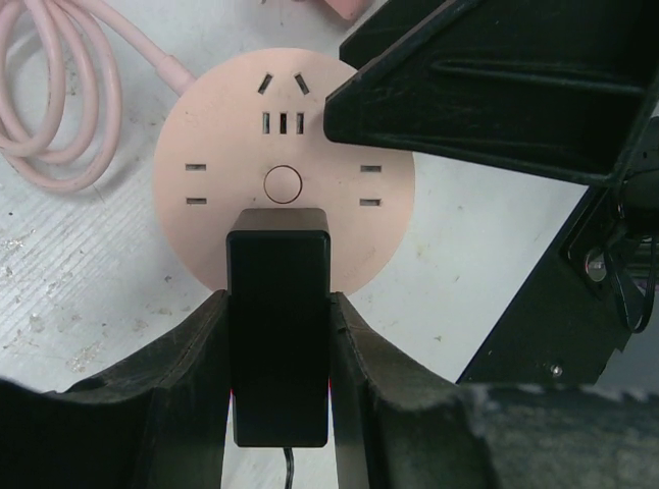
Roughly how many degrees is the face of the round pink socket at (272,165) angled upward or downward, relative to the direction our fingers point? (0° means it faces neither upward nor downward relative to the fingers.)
39° up.
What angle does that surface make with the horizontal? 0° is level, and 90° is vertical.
26°.
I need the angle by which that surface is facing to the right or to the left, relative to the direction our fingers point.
2° left.
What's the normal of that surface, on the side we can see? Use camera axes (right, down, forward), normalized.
x=0.04, y=0.19, z=-0.98
